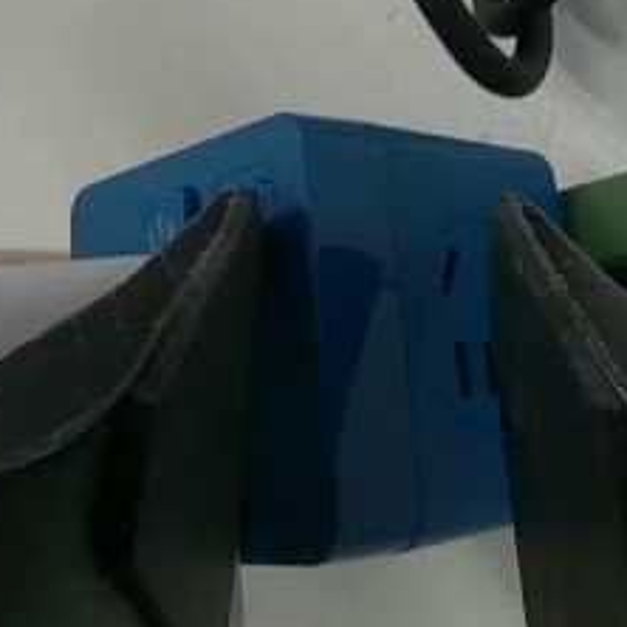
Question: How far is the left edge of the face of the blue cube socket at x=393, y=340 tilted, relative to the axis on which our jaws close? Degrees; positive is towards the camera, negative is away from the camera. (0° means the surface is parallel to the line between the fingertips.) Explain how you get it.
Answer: Normal (right, down, forward): (0.65, -0.13, -0.75)
Line between the fingertips: (1.00, 0.01, -0.07)
Result: 44

